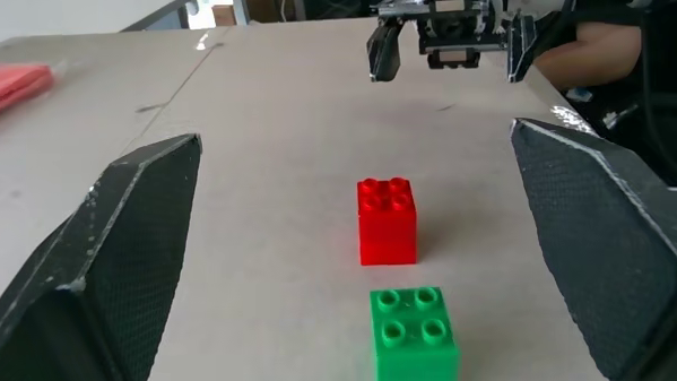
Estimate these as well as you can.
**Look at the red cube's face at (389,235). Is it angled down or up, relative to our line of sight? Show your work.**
Normal (right, down, forward): (-0.01, 0.45, -0.89)
Result: Down

